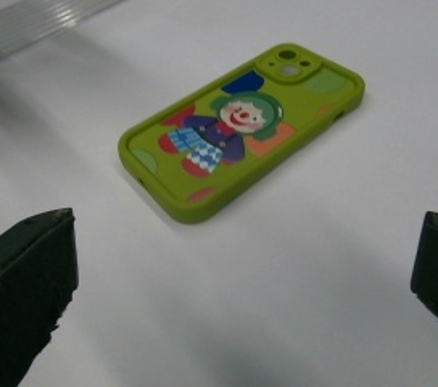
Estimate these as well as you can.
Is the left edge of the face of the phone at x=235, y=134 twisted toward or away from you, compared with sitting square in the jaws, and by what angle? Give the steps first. Normal (right, down, forward): x=-0.06, y=-0.59, z=-0.80
Line between the fingertips: x=1.00, y=0.01, z=0.03
Result: 5° away from me.
